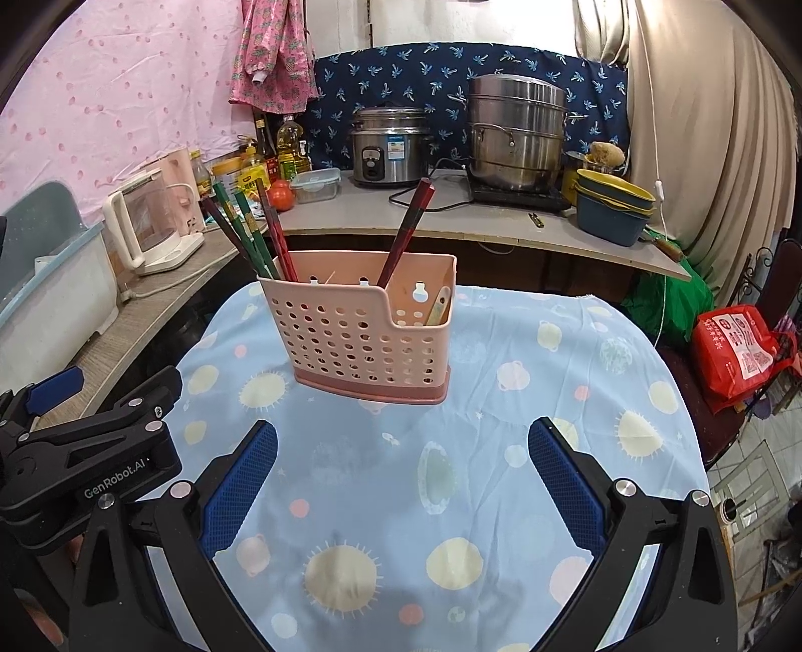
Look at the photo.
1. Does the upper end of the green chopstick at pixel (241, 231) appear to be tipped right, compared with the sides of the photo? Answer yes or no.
No
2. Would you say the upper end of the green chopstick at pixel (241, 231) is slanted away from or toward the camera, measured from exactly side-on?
Toward
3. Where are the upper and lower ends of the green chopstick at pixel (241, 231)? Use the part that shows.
(215, 183) and (268, 279)
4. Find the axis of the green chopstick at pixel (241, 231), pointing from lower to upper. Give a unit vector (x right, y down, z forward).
(-0.23, -0.68, -0.69)
